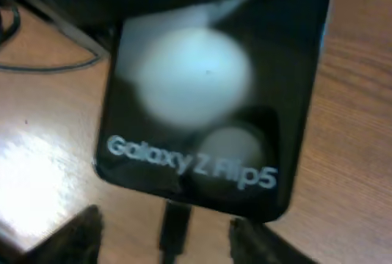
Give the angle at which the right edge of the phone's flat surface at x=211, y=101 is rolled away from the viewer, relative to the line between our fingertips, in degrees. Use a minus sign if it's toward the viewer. -13
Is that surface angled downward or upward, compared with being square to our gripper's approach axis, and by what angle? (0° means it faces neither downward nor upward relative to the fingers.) Up by 24°
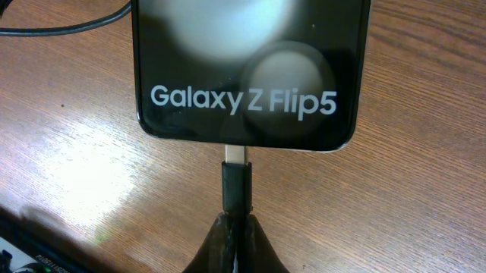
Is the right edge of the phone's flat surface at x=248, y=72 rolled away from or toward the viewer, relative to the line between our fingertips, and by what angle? Toward by 8°
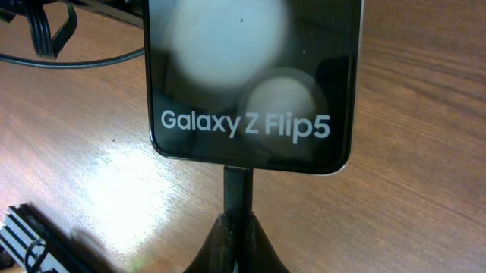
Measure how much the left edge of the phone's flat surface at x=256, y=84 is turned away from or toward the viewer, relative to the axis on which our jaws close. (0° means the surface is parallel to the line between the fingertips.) Away by 14°
